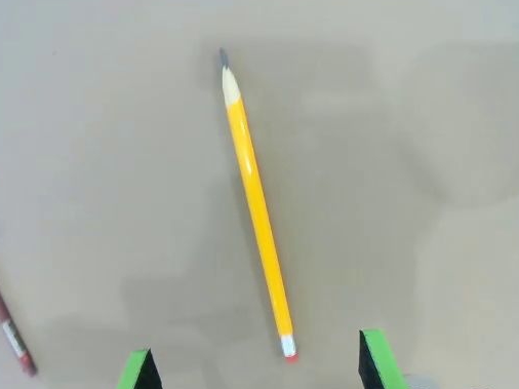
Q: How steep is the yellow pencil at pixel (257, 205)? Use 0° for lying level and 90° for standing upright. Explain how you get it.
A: Ends: upper (221, 49); lower (291, 361)
Axis, lower to upper (right, down, forward): (-0.22, -0.96, -0.16)
Up: (-0.05, 0.18, -0.98)
Result: 1°
